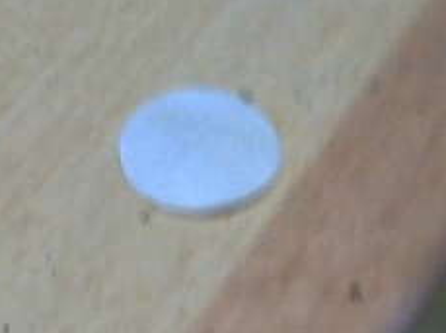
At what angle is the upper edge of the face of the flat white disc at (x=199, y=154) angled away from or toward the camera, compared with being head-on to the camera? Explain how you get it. Normal (right, down, forward): x=0.10, y=-0.61, z=-0.79
Result: 39° away
